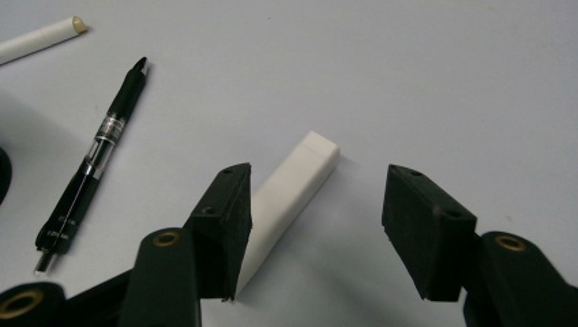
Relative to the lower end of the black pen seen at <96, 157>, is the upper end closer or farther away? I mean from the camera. farther away
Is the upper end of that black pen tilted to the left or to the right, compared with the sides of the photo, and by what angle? 27 degrees right
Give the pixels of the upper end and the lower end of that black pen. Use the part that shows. <146, 58> and <38, 272>
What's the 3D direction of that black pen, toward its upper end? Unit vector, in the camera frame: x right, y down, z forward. [0.14, -0.87, 0.47]
